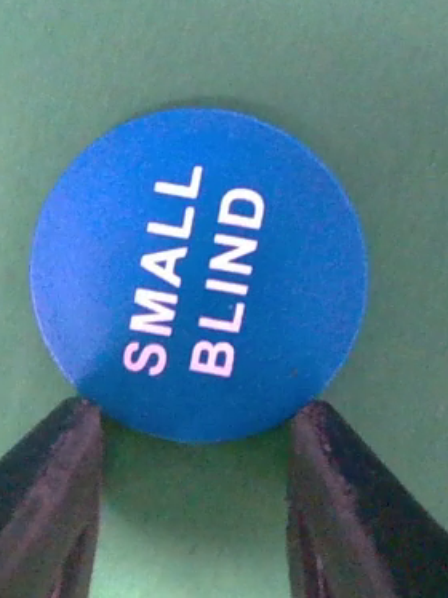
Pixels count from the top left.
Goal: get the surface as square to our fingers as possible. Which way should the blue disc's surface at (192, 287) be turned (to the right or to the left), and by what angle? 0°
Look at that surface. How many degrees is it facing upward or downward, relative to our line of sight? downward by 10°
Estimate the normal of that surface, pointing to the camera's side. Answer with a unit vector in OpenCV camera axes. (0.03, 0.19, -0.98)
